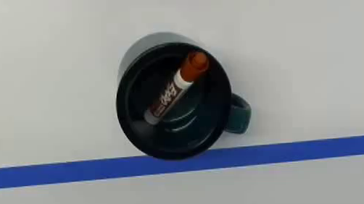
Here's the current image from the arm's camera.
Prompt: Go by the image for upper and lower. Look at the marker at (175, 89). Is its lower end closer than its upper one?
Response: no

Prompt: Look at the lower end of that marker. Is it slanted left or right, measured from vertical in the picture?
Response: left

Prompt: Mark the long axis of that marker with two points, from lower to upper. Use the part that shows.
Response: (147, 123) and (204, 53)

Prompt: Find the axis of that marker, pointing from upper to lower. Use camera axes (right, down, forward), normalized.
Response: x=-0.43, y=0.47, z=0.77

